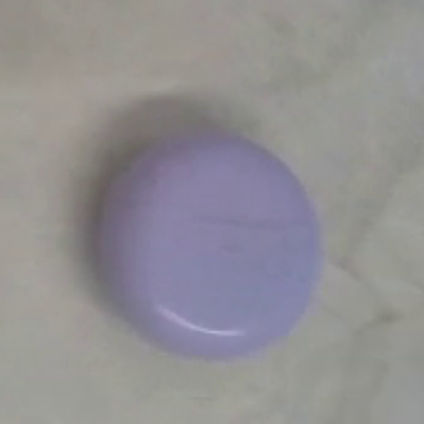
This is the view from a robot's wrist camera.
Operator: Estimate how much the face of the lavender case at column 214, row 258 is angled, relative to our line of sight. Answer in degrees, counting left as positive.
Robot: -29
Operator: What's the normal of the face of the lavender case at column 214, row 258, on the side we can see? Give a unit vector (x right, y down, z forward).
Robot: x=0.48, y=-0.01, z=-0.88
